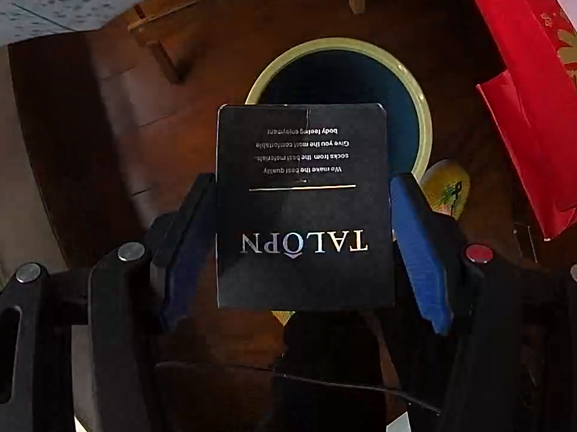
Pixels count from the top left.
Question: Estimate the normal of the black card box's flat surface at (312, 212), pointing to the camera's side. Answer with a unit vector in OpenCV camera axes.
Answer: (0.05, 0.12, -0.99)

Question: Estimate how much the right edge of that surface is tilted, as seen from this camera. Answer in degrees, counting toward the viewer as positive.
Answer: -6

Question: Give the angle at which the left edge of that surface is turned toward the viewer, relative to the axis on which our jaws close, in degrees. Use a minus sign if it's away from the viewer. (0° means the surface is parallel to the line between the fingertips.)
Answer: 4

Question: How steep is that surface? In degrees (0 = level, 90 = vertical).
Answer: 5°.

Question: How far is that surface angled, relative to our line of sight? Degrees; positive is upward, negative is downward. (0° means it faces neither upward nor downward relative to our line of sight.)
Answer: -7

